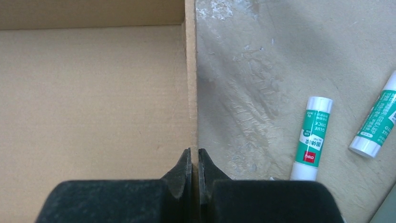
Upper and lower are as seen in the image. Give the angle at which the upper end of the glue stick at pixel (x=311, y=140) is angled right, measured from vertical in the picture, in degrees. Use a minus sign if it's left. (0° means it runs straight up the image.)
13

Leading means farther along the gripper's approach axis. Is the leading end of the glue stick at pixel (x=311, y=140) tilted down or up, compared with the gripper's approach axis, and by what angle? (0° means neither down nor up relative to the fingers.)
42 deg up

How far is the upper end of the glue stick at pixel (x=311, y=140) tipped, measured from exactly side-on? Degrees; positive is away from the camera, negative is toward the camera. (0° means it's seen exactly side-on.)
1

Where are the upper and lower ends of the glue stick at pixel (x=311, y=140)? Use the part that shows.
(x=321, y=97) and (x=301, y=183)

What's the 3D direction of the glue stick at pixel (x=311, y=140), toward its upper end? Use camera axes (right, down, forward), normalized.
x=0.24, y=-0.97, z=0.02

